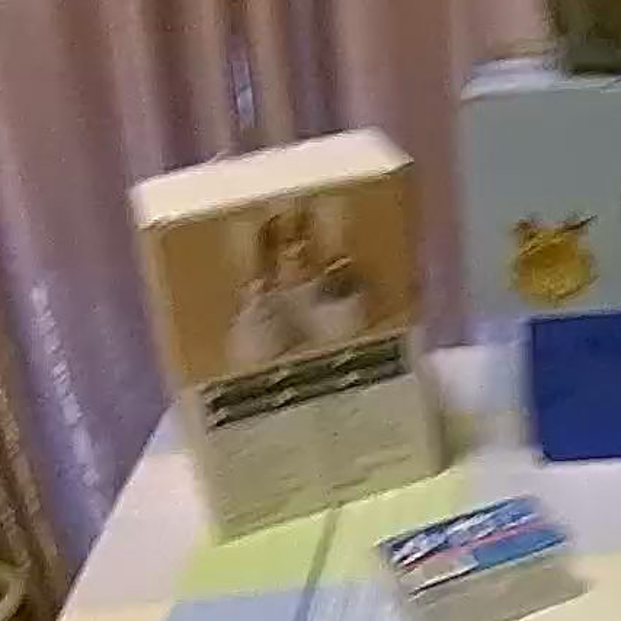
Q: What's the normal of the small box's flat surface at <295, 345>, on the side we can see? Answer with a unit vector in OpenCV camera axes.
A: x=0.21, y=0.28, z=-0.94
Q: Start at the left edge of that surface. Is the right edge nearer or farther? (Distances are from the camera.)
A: Farther.
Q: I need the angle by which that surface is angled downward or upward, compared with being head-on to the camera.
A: 18° down.
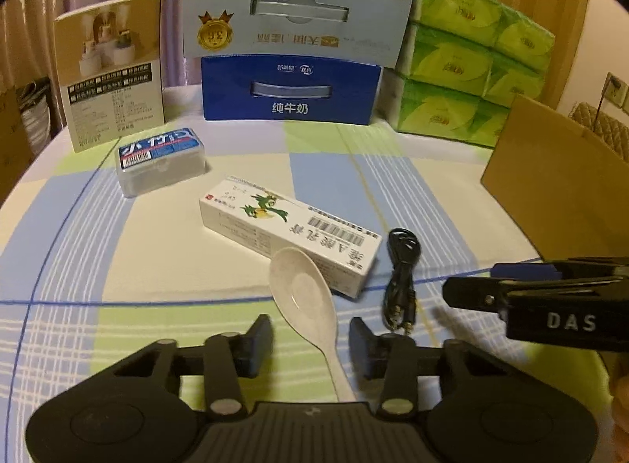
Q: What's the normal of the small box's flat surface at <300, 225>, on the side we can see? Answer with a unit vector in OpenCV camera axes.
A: x=0.12, y=-0.70, z=-0.70
